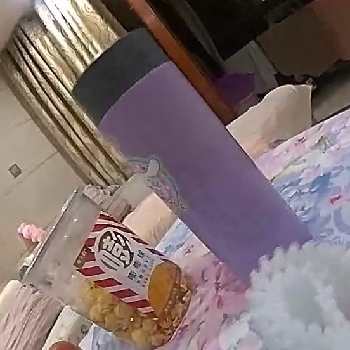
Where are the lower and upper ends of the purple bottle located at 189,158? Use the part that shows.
284,263 and 101,54

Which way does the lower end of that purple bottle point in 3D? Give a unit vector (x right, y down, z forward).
[0.68, 0.73, 0.08]

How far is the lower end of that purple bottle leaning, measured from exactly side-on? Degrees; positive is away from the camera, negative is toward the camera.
5

